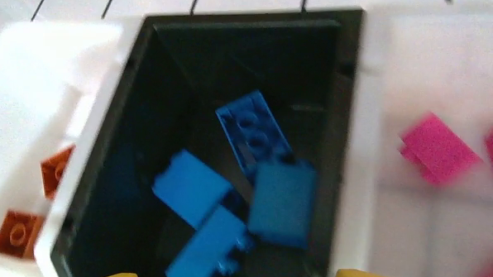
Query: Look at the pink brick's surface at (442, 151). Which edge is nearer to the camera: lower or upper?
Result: The lower edge.
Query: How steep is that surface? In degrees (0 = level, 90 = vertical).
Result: 2°.
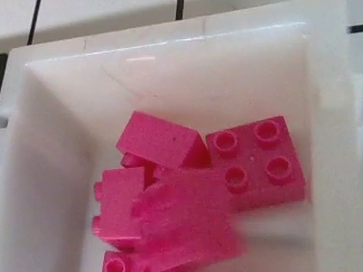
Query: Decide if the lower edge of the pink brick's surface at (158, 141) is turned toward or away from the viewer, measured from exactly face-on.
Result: Toward the viewer.
